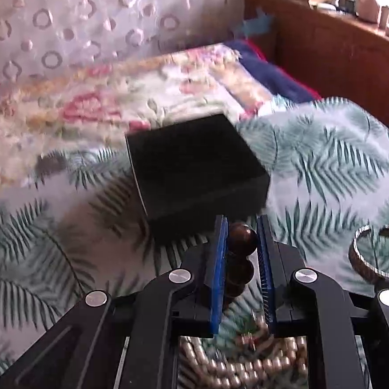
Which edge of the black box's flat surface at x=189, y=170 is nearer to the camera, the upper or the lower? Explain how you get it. Normal (right, down, forward): [-0.05, -0.66, -0.75]
Result: The lower edge.
